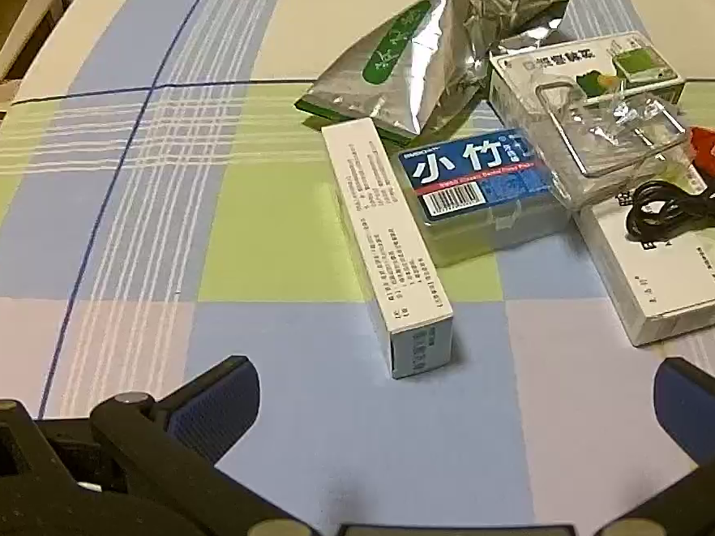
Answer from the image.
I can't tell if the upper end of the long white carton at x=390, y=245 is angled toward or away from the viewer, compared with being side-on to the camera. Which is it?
Away.
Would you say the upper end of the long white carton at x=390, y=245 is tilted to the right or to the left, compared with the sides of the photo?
Left.
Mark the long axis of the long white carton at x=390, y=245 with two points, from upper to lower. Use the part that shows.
x=345, y=120 and x=436, y=369
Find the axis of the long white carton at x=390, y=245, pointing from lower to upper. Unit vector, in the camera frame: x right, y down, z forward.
x=-0.24, y=-0.77, z=0.59
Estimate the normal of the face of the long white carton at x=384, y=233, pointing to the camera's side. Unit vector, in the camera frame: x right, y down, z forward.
x=-0.11, y=-0.59, z=-0.80
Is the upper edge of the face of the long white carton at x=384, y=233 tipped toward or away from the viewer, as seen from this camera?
Away.
